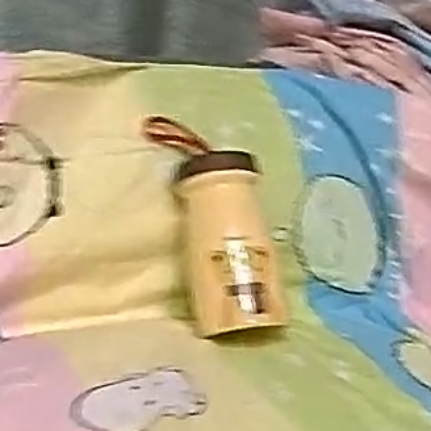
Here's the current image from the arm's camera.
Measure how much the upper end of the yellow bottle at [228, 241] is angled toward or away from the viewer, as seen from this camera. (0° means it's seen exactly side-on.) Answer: 16 deg away from the viewer
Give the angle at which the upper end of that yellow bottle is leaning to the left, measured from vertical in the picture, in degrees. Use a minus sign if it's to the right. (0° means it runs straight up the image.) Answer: 9
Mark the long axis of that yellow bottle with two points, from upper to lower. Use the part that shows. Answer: [213, 149] and [242, 334]
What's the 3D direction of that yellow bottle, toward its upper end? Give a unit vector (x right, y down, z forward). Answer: (-0.13, -0.94, 0.31)
